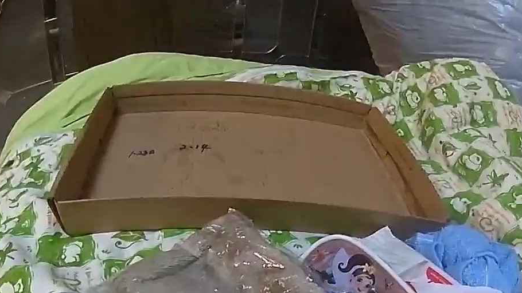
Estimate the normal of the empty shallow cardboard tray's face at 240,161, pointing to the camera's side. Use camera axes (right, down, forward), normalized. (0.17, -0.84, -0.52)
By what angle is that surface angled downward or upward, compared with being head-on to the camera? 56° upward
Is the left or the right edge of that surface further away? The right edge
